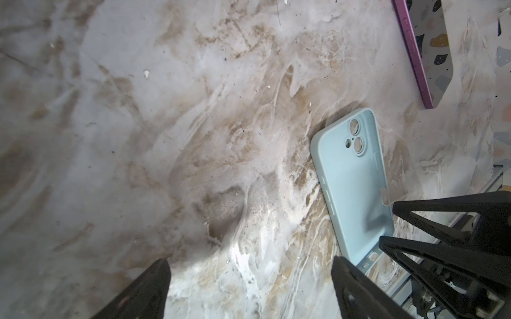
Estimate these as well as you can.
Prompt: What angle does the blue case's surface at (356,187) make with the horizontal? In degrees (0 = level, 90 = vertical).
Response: 1 degree.

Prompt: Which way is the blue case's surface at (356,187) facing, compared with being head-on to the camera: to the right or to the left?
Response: To the right.

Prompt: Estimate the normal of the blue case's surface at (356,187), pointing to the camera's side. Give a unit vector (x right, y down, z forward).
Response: x=0.47, y=0.06, z=-0.88

